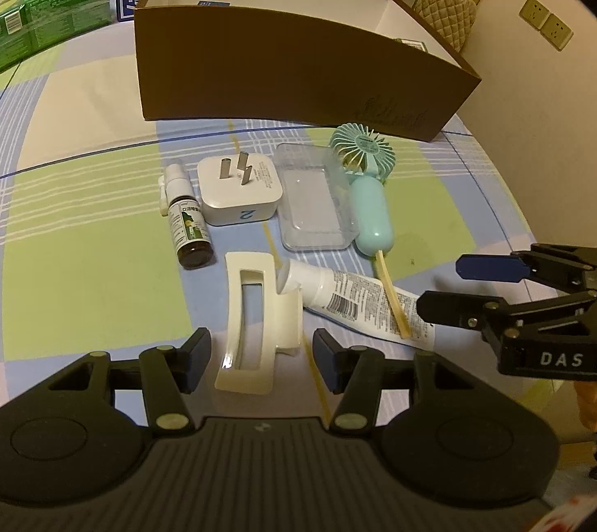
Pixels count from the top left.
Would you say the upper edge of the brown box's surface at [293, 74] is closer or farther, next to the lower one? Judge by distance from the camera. Closer.
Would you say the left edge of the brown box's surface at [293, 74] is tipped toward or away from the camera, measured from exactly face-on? Toward the camera.
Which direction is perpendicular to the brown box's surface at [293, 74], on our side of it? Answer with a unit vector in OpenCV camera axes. (0.16, 0.94, -0.31)
